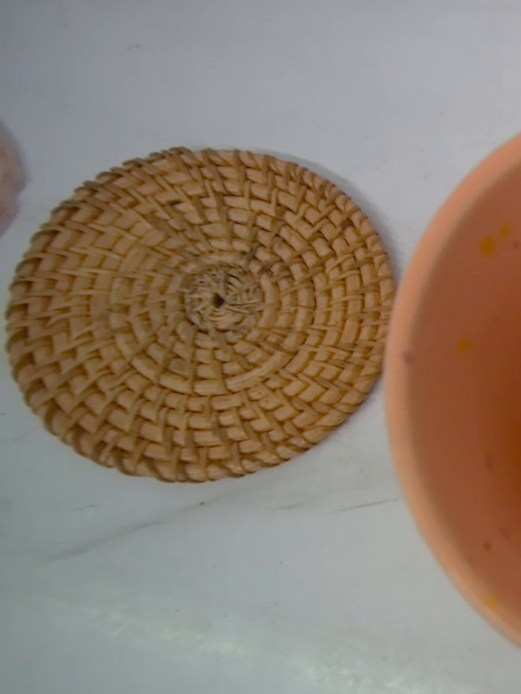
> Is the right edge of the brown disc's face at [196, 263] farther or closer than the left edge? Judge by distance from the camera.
Closer
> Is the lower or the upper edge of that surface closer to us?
Lower
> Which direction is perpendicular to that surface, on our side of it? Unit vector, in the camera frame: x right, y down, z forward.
(-0.47, -0.28, -0.84)
